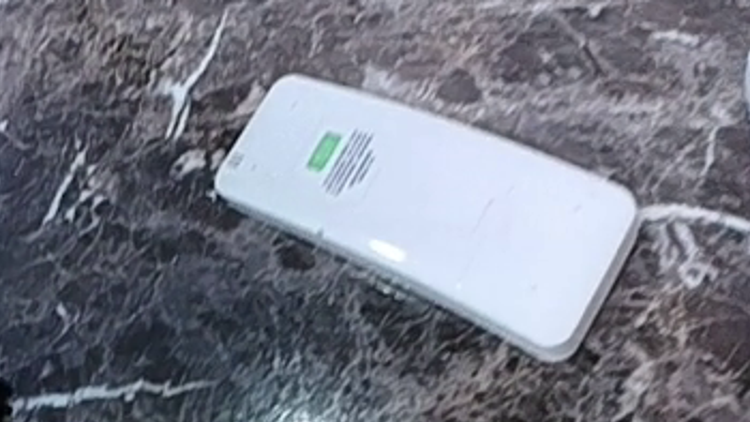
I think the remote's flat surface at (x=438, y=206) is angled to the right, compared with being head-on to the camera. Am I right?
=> No.
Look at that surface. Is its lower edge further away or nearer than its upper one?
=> Nearer.
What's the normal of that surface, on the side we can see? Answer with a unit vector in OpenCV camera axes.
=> [-0.33, -0.47, -0.82]
